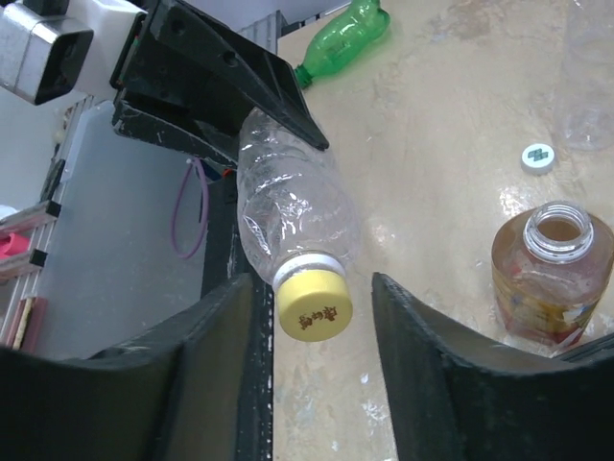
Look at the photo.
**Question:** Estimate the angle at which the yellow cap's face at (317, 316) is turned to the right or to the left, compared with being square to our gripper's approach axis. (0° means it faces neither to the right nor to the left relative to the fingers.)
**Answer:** 5 degrees to the right.

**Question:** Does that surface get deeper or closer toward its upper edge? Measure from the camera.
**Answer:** Closer.

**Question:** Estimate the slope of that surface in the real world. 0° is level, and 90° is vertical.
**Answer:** 61 degrees.

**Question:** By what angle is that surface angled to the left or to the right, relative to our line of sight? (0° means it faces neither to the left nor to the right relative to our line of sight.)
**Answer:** 7 degrees to the right.

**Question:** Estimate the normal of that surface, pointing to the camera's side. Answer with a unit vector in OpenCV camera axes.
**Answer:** (0.06, 0.49, -0.87)

